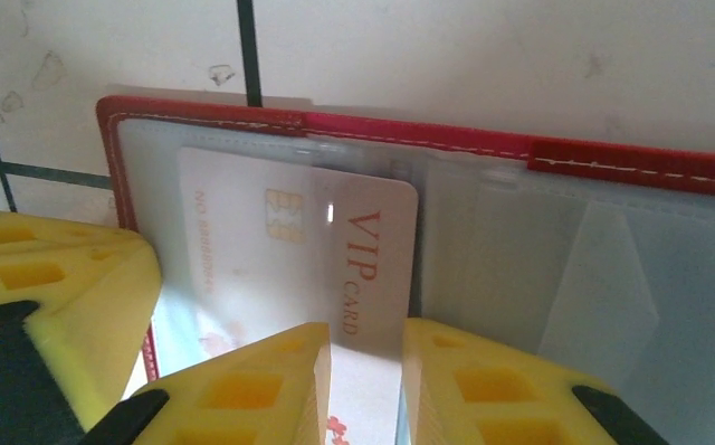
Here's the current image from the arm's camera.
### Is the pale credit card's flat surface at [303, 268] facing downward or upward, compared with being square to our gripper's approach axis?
Up

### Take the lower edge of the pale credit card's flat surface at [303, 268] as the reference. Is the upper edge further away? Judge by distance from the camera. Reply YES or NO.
NO

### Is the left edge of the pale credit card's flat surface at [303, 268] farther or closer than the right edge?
Farther

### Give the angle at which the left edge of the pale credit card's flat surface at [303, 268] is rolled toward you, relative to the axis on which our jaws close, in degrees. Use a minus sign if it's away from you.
-20

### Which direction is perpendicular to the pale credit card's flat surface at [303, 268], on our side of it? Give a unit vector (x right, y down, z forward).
[-0.36, 0.38, -0.85]

